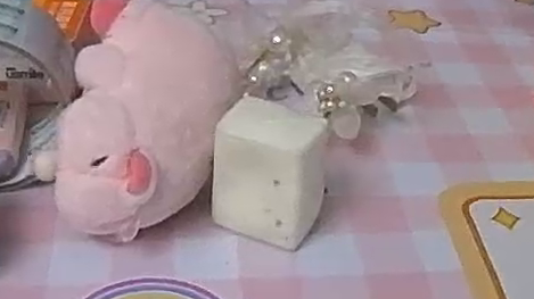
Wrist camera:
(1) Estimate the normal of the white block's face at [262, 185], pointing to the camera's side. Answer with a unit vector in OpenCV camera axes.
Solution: (-0.40, 0.45, -0.80)
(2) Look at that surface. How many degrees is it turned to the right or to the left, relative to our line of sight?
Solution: 28 degrees left.
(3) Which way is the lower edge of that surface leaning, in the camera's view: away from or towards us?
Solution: Away.
